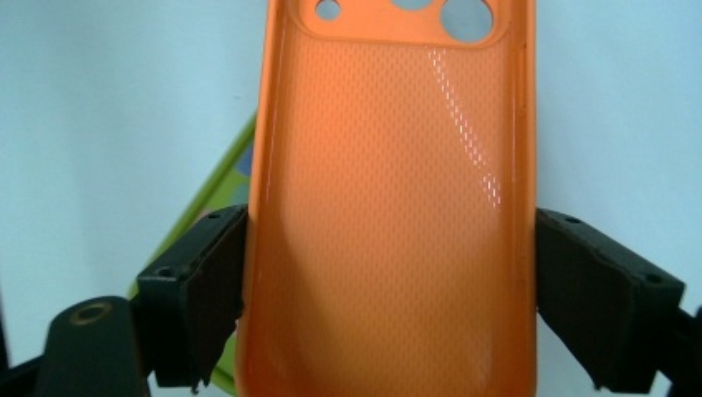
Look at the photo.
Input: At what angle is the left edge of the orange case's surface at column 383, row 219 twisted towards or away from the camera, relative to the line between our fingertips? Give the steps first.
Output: Normal (right, down, forward): [-0.01, -0.14, -0.99]
Line between the fingertips: [1.00, 0.01, 0.01]
Result: 1 deg away.
